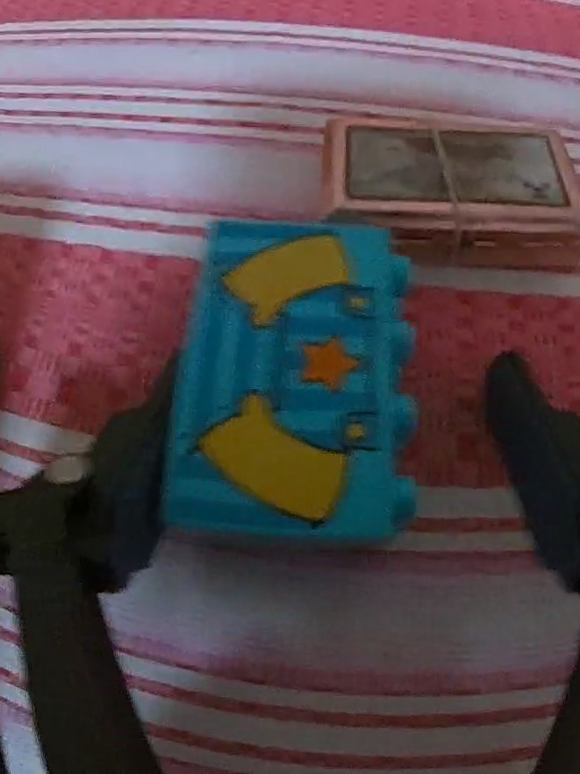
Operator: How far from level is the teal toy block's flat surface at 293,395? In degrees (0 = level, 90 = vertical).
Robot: 2 degrees
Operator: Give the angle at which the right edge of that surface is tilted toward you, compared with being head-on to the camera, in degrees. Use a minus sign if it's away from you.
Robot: 2
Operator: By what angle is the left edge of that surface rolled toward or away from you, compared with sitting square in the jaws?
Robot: 2 degrees toward me
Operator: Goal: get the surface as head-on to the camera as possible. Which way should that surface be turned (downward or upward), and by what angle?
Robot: Turn it 19 degrees downward
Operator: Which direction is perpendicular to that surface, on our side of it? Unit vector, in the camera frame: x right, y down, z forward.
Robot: x=-0.05, y=-0.34, z=-0.94
